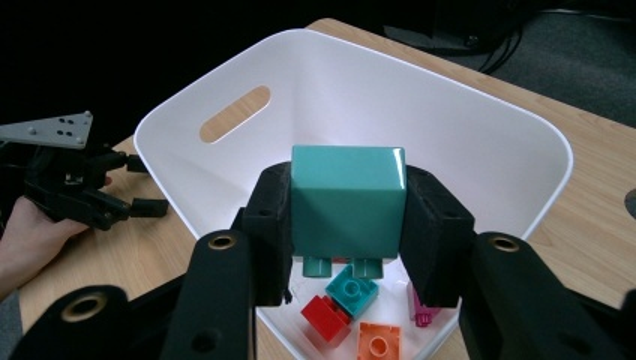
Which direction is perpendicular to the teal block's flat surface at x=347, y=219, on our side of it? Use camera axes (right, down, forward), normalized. [-0.06, 0.33, -0.94]
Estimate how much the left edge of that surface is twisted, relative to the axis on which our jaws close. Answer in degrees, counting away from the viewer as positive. 4
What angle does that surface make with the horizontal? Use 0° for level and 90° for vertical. 58 degrees
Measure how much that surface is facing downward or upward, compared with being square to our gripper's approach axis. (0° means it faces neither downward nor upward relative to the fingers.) Down by 2 degrees
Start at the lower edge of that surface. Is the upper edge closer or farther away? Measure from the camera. Closer
